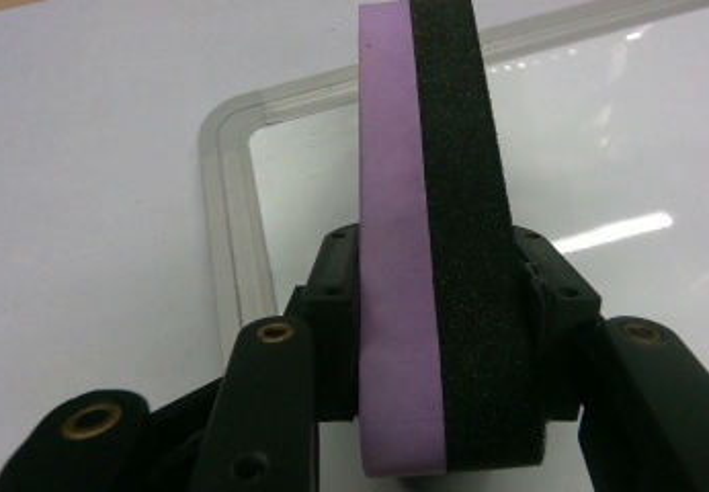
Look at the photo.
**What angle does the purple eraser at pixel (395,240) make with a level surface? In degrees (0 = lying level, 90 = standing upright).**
3°

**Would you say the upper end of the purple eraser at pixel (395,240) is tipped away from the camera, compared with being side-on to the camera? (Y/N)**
Y

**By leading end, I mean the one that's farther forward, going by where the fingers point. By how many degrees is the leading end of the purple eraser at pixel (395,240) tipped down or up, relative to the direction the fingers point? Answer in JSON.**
{"direction": "up", "degrees": 50}

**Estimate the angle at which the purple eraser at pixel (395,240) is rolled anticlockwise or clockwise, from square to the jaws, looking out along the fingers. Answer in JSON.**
{"direction": "anticlockwise", "degrees": 2}

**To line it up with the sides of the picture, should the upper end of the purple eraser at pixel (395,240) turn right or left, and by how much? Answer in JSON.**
{"turn": "right", "degrees": 2}

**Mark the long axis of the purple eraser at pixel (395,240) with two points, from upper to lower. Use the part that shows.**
(385,3) and (404,474)

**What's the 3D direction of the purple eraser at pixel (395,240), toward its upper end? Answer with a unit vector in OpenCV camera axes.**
x=0.00, y=-0.92, z=0.39

